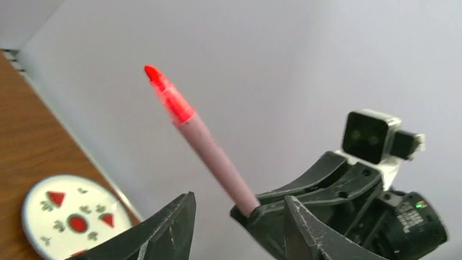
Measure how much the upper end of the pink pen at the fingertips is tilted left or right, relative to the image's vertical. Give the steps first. Ends: upper (147, 64); lower (254, 212)
Result: Left by 36°
